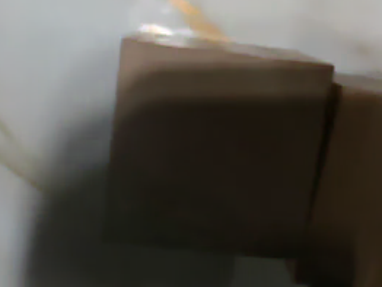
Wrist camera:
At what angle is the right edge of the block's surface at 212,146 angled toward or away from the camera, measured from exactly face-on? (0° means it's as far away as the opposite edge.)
4 deg away

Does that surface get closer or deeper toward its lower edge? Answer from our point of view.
deeper

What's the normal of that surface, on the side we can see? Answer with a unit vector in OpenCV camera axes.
[0.04, 0.20, -0.98]

